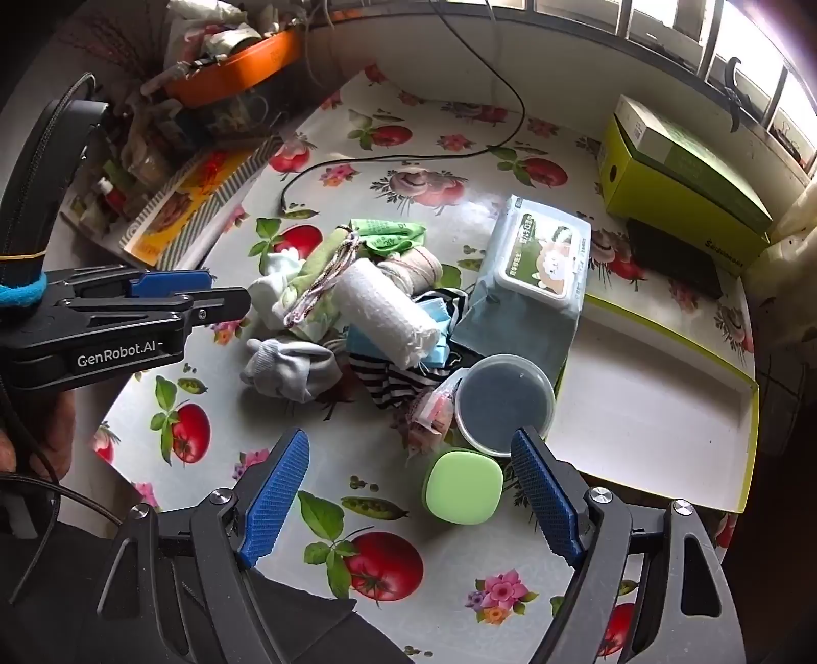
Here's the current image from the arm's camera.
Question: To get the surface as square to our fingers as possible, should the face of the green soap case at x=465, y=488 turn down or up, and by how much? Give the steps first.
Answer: Normal (right, down, forward): (-0.10, -0.41, -0.90)
Fingers: (0.00, -0.21, 0.98)
Result: Turn it 37 degrees down.

